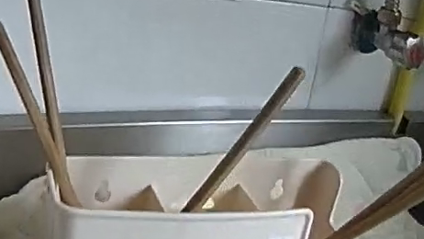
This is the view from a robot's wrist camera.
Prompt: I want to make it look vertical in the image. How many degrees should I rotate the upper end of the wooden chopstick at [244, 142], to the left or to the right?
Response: turn it to the left by 38°

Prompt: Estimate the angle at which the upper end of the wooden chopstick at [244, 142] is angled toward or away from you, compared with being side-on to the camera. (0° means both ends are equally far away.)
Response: toward me by 14°

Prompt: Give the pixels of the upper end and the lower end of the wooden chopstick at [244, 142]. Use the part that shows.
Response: [301, 68] and [186, 214]

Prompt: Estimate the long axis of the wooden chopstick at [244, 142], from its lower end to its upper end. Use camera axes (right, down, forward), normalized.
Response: (0.59, -0.77, -0.25)

